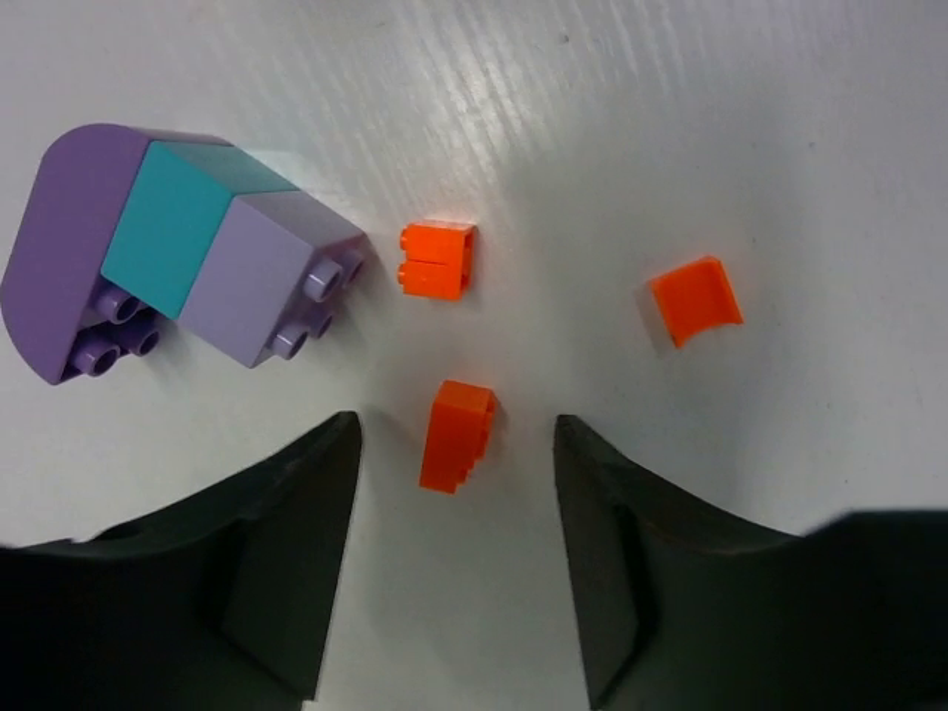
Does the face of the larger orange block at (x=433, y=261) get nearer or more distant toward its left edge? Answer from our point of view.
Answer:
More distant.
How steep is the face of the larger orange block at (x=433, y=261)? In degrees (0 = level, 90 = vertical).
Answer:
2 deg.
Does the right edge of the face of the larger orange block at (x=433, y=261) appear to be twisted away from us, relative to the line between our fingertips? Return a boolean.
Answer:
False
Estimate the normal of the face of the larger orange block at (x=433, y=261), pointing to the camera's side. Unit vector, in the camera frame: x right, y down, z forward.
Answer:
[-0.18, 0.27, -0.95]
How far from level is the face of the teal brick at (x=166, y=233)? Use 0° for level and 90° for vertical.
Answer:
1 deg.
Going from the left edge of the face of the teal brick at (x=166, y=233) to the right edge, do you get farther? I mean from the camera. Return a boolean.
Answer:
False
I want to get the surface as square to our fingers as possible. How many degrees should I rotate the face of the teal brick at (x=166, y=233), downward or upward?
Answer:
Turn it down by 34 deg.
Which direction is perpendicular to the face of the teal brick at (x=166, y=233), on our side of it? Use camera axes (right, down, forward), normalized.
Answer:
[-0.12, 0.28, -0.95]
